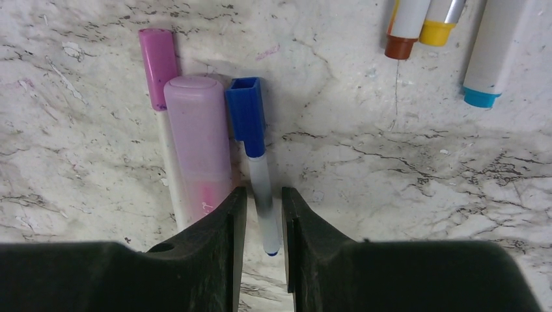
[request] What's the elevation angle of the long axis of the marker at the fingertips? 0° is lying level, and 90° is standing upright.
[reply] 5°
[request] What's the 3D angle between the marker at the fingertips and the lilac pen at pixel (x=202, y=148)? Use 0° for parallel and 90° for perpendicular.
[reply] 7°
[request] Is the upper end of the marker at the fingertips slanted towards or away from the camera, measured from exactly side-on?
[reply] towards
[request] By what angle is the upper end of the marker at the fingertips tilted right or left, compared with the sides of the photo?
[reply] left by 10°
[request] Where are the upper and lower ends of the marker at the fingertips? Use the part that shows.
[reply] (x=241, y=78) and (x=273, y=255)
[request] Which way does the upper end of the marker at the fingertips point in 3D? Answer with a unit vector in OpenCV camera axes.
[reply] x=-0.10, y=-0.79, z=-0.61
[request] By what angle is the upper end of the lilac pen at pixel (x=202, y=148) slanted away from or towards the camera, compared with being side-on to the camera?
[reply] towards by 35°
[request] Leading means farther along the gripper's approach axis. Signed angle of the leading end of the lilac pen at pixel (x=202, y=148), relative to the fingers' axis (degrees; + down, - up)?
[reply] -75
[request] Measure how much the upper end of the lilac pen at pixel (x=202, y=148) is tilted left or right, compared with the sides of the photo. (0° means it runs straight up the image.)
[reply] left by 9°
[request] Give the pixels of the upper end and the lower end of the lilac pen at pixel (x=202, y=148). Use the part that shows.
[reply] (x=191, y=75) and (x=213, y=218)
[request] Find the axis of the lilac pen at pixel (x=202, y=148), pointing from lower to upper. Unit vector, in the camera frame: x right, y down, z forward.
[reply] x=0.02, y=-0.82, z=-0.58
